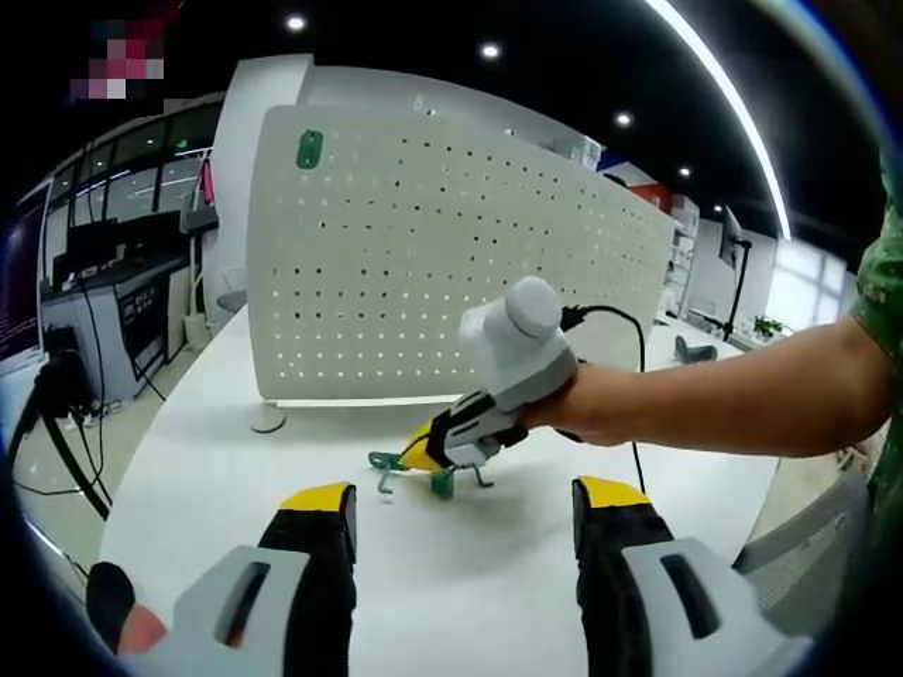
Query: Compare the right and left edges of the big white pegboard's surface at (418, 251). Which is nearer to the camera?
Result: the left edge
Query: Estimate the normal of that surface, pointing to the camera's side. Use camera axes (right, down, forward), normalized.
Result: (0.33, 0.38, -0.86)
